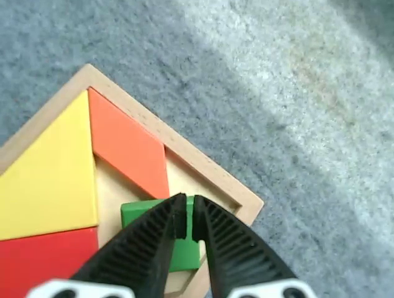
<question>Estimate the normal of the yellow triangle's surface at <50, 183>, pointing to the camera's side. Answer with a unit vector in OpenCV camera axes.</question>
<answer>(0.16, -0.21, -0.97)</answer>
